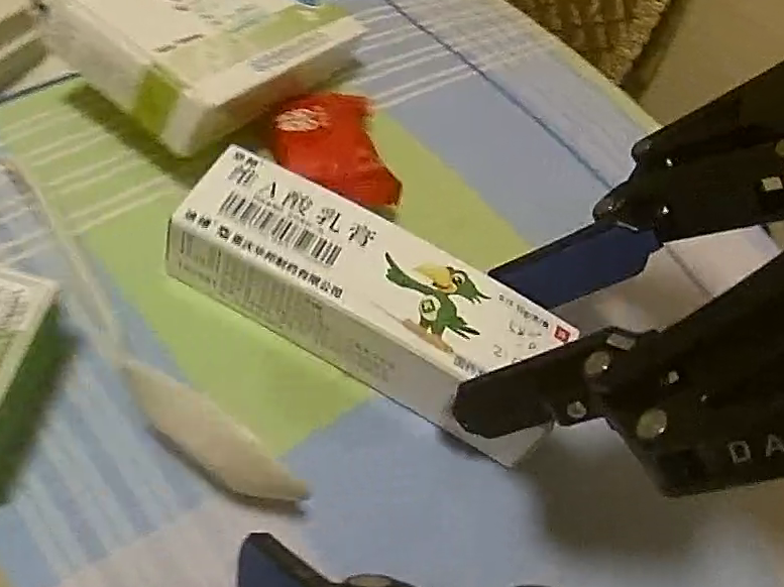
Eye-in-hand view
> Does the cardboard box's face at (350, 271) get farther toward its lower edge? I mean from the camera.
no
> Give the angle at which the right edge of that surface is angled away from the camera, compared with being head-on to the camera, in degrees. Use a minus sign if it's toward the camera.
18
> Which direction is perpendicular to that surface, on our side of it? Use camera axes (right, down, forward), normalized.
(0.30, -0.57, -0.76)
